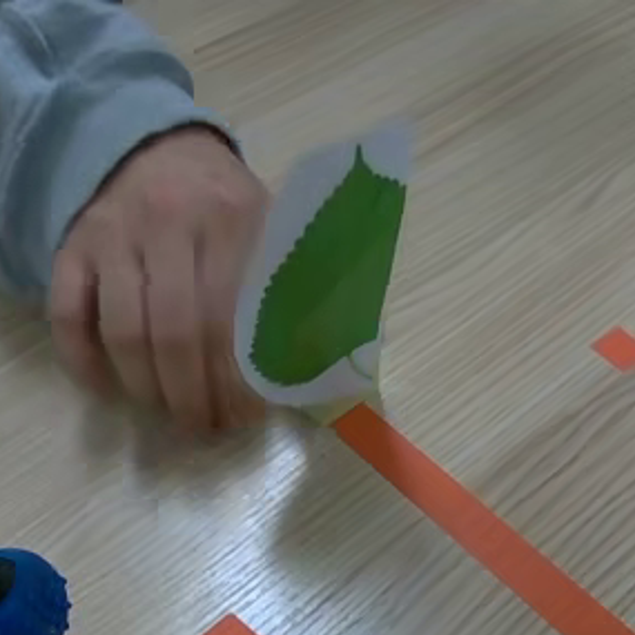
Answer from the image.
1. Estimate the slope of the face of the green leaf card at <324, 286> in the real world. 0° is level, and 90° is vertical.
87 degrees
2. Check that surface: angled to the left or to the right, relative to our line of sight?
right
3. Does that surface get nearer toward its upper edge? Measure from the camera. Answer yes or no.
yes
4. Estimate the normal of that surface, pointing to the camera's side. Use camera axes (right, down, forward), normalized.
x=0.56, y=0.59, z=-0.57
